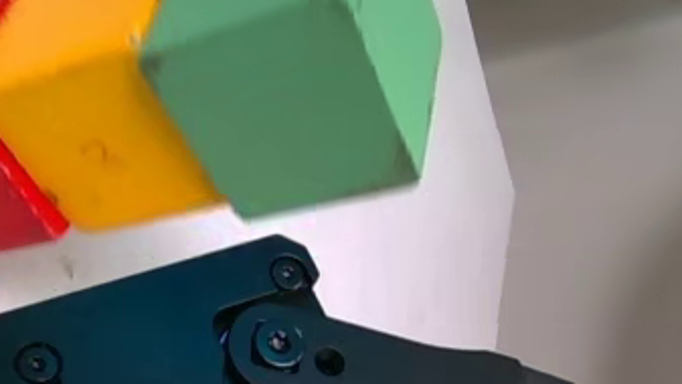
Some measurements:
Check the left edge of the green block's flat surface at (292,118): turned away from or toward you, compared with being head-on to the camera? away
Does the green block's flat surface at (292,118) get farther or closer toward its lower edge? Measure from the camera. farther
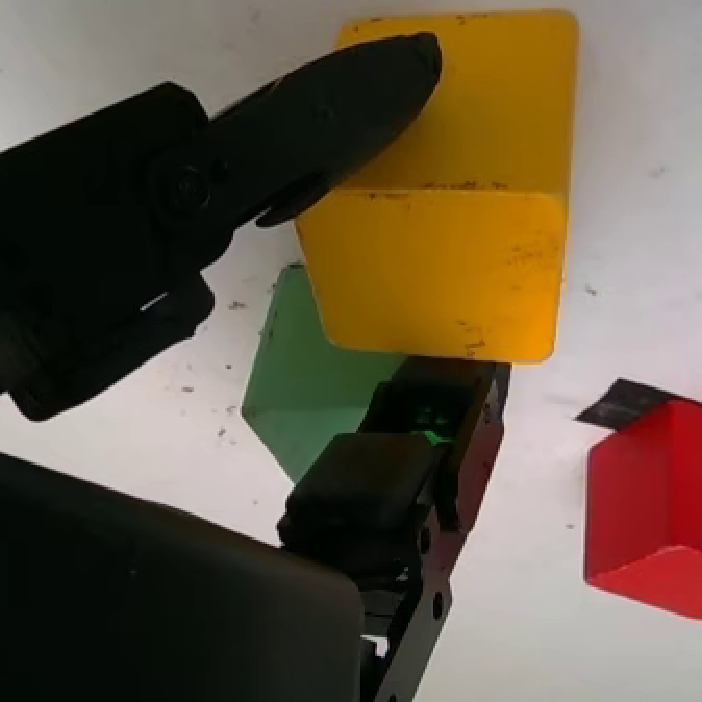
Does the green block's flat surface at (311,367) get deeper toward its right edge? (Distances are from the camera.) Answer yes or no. no
